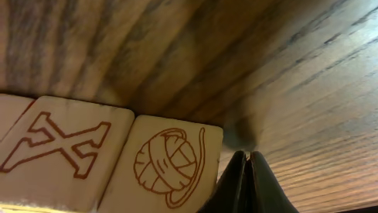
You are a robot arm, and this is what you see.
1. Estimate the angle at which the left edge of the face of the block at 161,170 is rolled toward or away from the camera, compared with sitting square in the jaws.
Toward the camera by 10°
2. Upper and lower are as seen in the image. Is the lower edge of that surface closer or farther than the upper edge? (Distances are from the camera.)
Closer
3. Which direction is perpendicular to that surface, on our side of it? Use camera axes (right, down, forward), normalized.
(-0.03, -0.42, -0.91)
